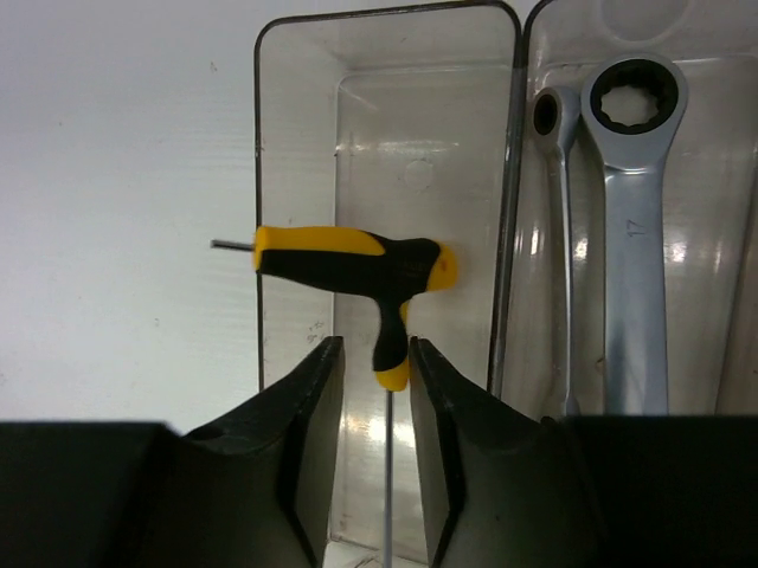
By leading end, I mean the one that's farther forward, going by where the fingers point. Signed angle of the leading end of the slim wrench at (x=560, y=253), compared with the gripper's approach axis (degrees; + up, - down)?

53

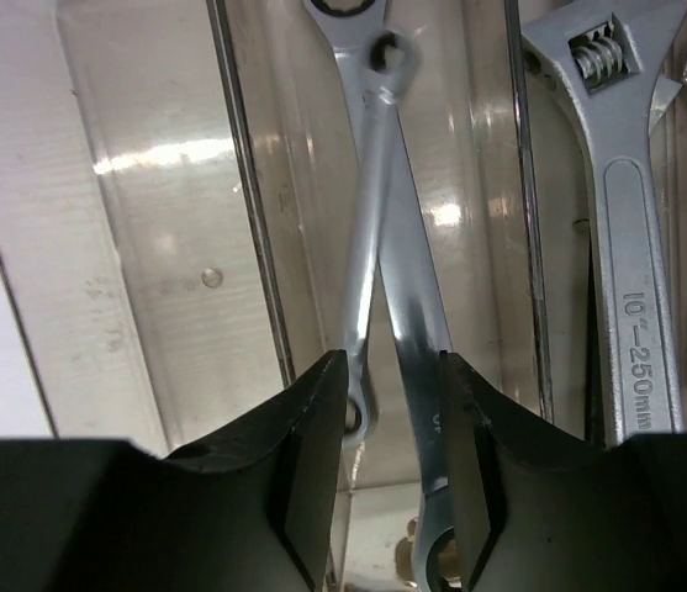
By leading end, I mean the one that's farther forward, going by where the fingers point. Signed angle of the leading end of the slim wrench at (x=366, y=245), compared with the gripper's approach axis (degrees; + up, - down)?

41

